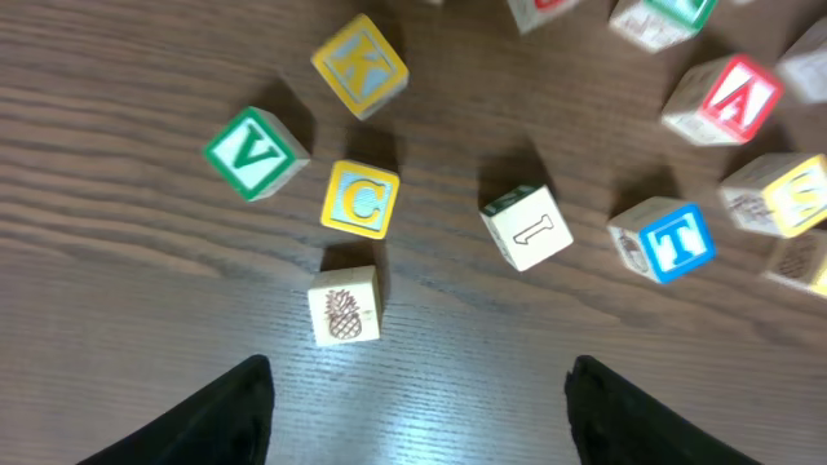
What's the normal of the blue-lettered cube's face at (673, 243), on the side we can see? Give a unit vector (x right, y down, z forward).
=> [0.03, 0.18, -0.98]
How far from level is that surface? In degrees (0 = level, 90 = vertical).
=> 1 degree
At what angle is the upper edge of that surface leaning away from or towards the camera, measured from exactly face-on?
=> towards the camera by 14 degrees
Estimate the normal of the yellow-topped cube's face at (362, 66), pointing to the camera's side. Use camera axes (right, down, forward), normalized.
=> [0.04, 0.17, -0.98]
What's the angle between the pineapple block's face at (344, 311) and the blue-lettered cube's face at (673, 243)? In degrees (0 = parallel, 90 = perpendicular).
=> 1 degree
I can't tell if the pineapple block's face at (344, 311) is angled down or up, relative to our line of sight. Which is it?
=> down
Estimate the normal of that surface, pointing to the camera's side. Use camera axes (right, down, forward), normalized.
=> [0.03, 0.16, -0.99]
